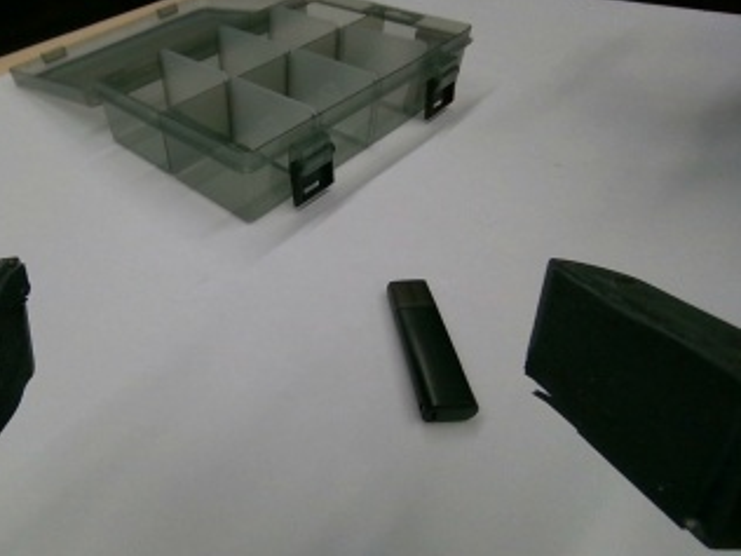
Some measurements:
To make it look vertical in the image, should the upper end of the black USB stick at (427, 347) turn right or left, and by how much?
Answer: Turn it 19 degrees right.
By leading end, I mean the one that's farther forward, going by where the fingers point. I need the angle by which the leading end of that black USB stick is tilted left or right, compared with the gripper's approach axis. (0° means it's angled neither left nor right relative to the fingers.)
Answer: 1 degree left.
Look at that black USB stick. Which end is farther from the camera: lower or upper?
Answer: Upper.
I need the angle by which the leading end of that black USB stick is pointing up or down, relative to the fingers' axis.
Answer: 27 degrees up.
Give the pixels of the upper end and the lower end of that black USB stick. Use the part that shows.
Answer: (403, 278) and (452, 421)
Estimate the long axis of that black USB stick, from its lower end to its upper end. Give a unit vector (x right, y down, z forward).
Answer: x=-0.19, y=-0.70, z=0.69
